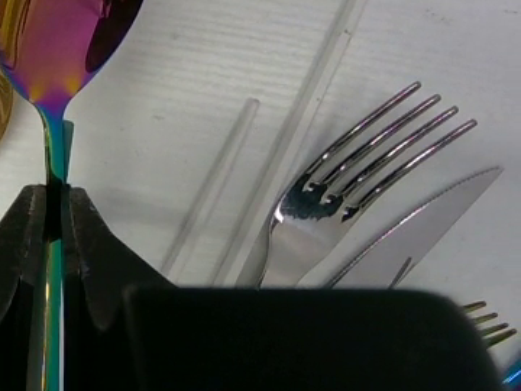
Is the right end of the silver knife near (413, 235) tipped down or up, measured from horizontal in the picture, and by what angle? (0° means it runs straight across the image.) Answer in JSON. {"direction": "up", "degrees": 39}
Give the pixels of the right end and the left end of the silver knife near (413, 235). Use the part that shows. (498, 166) and (336, 298)
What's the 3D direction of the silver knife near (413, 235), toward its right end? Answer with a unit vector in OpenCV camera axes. x=0.74, y=-0.67, z=0.06
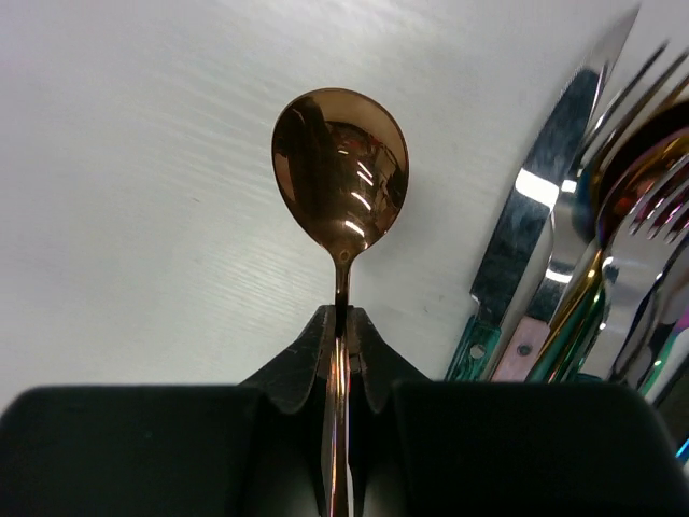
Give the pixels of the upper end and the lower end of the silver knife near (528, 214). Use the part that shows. (618, 6) and (454, 383)
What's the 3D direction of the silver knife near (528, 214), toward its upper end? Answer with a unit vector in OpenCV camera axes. x=0.30, y=-0.92, z=-0.26
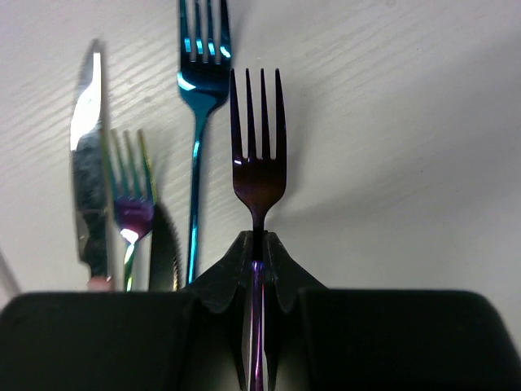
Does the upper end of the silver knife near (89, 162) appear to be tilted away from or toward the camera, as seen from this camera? toward
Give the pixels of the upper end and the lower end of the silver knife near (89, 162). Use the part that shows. (87, 39) and (92, 278)
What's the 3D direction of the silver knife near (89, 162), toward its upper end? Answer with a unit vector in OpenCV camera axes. x=0.11, y=-0.96, z=-0.26
